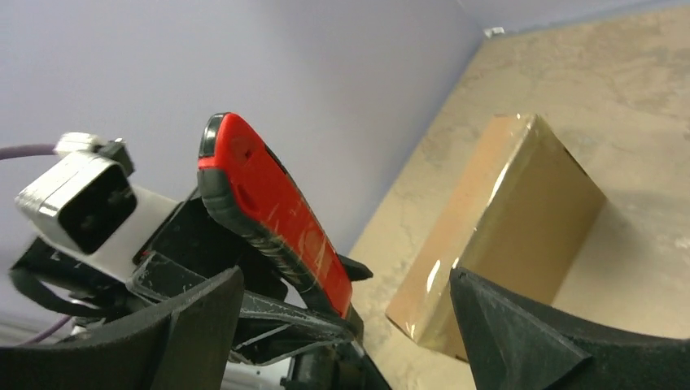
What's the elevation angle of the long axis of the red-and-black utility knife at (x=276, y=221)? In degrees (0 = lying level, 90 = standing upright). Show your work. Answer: Ends: upper (x=200, y=124); lower (x=349, y=314)
Axis, lower to upper (right, down, forward): (-0.36, -0.68, -0.64)
Up: (-0.76, -0.47, -0.46)
Result: 62 deg.
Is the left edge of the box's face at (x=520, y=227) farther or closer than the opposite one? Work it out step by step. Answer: Normal (right, down, forward): (0.45, 0.17, -0.88)
Result: Closer.
